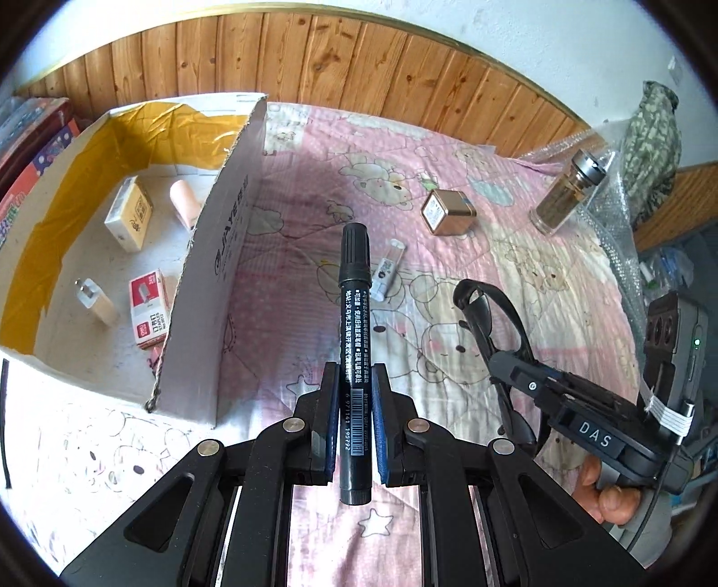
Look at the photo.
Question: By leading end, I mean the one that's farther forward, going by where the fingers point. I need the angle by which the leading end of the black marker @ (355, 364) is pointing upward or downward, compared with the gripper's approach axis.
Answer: 53° upward

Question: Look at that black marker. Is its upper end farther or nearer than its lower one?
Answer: farther

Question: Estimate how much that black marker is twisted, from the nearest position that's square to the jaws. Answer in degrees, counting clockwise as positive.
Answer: -1

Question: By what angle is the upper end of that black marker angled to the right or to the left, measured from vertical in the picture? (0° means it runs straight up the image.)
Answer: 1° to the left

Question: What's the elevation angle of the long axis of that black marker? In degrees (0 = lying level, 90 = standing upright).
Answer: 8°

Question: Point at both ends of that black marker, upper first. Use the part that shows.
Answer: (352, 222) and (357, 505)

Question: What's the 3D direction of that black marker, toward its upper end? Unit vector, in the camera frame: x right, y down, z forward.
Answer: (-0.02, -0.92, 0.38)

